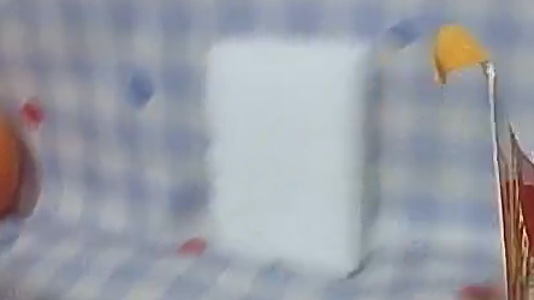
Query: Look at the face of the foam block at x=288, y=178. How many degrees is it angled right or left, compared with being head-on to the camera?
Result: Left by 21°.
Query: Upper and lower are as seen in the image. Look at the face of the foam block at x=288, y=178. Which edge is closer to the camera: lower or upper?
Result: Upper.
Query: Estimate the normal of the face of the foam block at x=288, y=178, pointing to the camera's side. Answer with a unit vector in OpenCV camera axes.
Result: x=-0.36, y=0.30, z=-0.88
